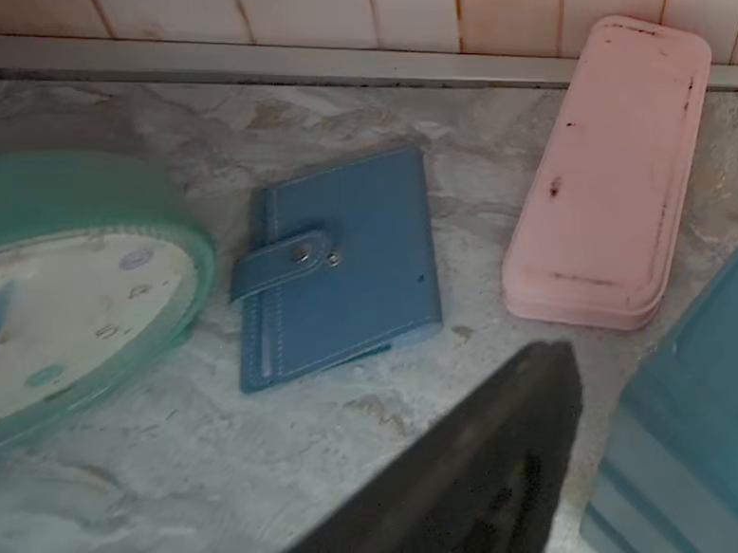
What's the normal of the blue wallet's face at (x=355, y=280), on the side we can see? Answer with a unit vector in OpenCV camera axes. [-0.28, -0.37, -0.88]
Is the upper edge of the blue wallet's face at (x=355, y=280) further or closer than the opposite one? further
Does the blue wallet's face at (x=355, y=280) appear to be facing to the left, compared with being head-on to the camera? yes
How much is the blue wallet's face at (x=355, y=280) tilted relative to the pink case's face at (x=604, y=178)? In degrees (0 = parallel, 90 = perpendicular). 7 degrees
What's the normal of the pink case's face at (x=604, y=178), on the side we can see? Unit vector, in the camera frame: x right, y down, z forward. [-0.18, -0.40, -0.90]
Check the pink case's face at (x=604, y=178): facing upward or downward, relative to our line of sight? upward
